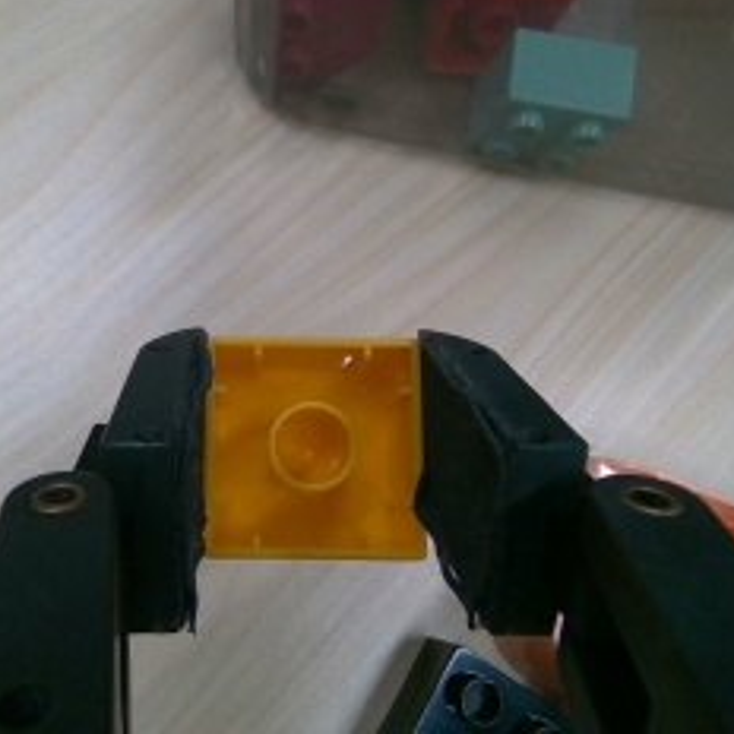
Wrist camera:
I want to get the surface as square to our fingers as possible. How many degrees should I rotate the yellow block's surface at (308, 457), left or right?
0°

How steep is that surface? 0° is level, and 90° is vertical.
8°

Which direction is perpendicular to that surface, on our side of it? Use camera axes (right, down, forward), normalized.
x=0.16, y=-0.18, z=-0.97

